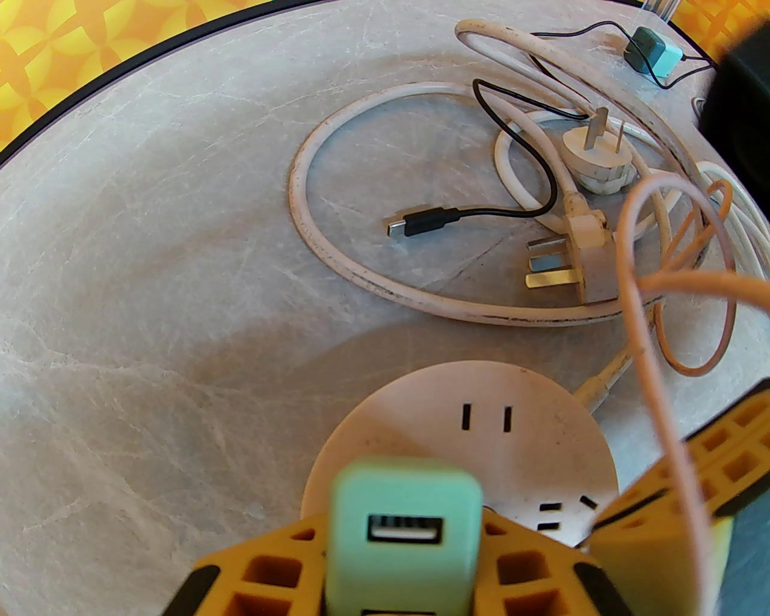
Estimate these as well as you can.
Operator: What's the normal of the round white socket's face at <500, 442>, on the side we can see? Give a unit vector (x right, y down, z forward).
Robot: (0.05, -0.31, -0.95)
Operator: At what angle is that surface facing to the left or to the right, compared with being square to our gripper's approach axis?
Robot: 0 degrees
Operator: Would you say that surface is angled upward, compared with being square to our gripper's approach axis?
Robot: Yes
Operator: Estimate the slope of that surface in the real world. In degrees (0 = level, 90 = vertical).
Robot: 2 degrees
